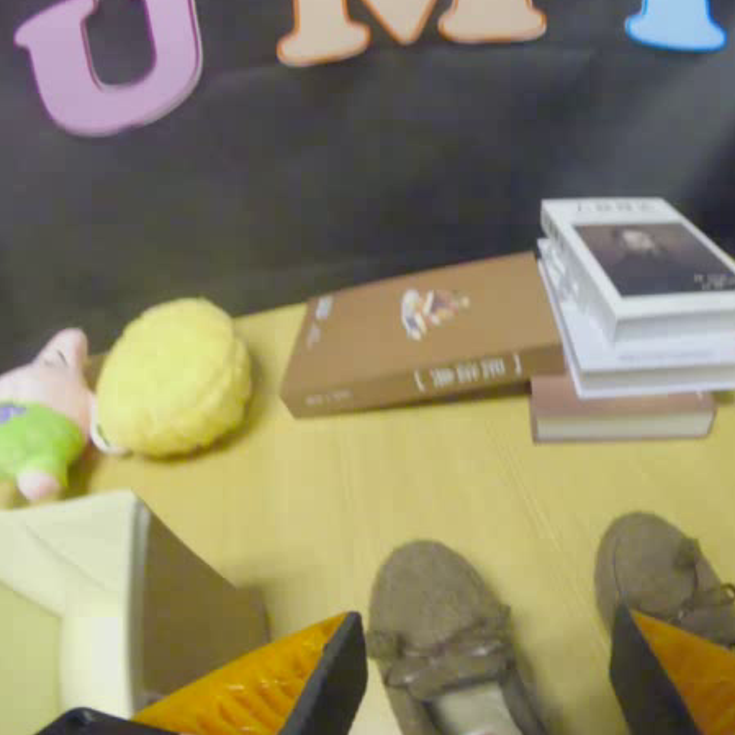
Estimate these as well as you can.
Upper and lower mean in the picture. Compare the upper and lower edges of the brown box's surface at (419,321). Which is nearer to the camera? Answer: the lower edge
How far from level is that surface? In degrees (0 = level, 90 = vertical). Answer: 7 degrees
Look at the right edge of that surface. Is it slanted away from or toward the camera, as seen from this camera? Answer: toward the camera
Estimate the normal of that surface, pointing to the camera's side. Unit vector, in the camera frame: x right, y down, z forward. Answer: (-0.33, -0.74, -0.59)
